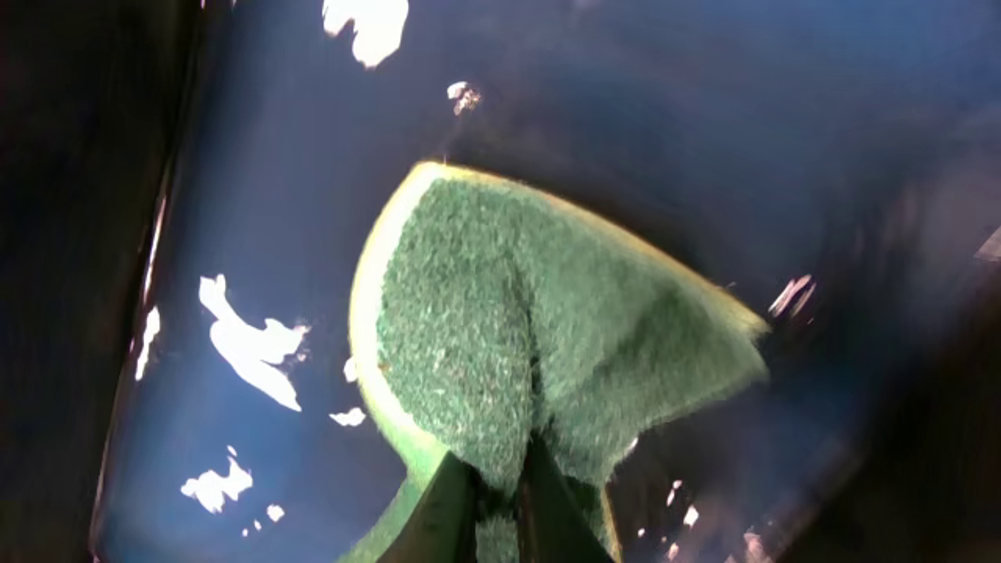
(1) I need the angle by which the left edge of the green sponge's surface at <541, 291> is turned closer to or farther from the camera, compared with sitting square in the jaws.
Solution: closer by 3°
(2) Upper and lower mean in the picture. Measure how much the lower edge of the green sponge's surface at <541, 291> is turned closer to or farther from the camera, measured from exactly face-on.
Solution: farther by 2°
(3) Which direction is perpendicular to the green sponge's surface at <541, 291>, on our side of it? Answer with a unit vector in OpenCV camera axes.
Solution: [0.05, 0.01, -1.00]
